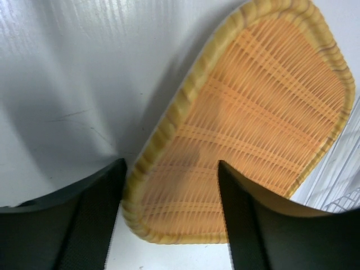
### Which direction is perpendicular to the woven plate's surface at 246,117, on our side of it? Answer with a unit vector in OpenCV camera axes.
[0.43, 0.45, -0.78]

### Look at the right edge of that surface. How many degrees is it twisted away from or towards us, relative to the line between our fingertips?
Away by 26°

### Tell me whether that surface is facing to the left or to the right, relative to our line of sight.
Right

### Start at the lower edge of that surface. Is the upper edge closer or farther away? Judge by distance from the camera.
Closer

